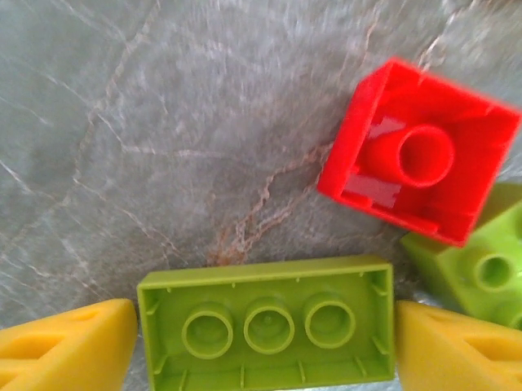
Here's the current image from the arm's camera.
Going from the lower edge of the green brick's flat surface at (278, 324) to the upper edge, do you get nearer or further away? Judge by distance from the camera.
Nearer
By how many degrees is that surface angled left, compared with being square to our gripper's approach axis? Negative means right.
-2
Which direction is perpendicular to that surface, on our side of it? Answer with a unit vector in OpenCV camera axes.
[0.02, 0.11, -0.99]
